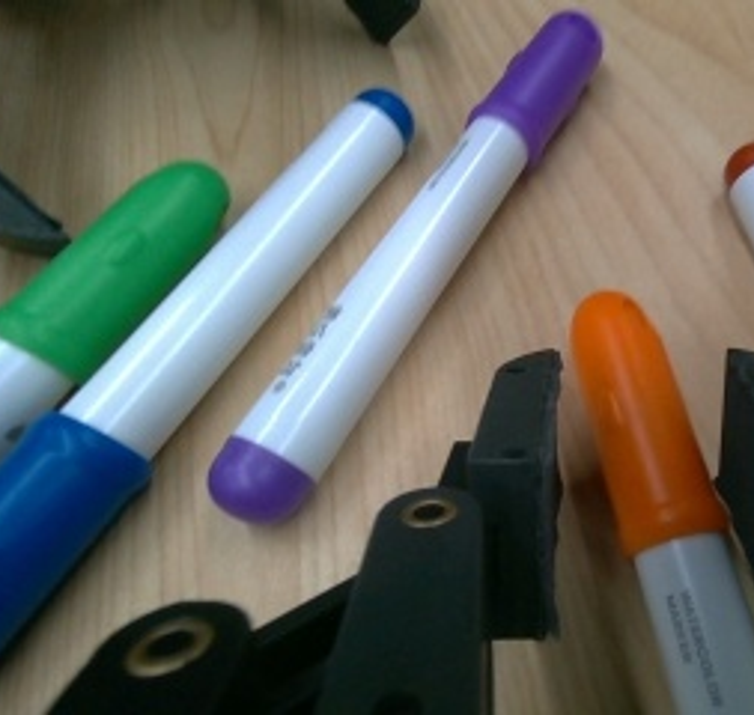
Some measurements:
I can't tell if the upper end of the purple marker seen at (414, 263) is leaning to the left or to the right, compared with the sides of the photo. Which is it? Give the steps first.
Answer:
Ends: upper (587, 19); lower (238, 516)
Result: Right
